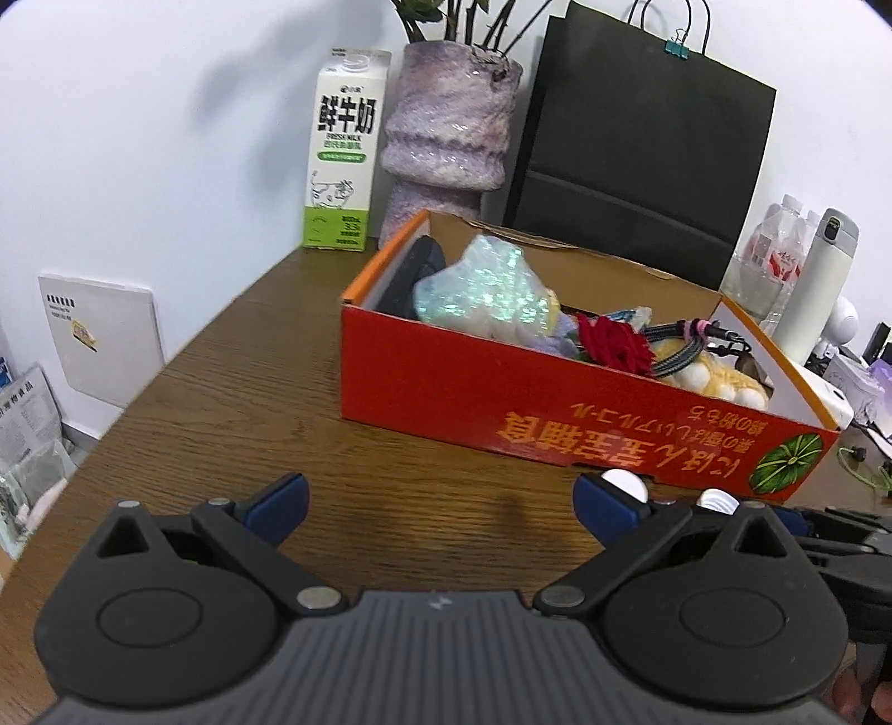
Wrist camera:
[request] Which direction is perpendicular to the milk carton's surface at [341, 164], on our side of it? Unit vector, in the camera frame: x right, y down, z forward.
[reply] (0.13, 0.54, -0.83)
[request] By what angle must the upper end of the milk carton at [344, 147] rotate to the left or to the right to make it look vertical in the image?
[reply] Turn it 7 degrees to the left.
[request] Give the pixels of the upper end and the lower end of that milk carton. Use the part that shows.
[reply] [358, 48] and [334, 249]
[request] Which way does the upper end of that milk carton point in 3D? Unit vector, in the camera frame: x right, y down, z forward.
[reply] (0.16, -0.84, -0.52)
